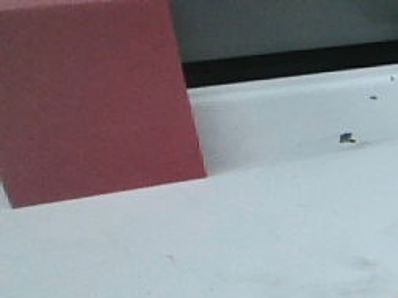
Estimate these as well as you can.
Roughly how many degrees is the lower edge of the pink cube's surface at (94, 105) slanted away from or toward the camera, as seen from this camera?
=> Away by 25°
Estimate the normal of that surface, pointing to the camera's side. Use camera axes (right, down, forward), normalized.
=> x=0.13, y=0.46, z=-0.88
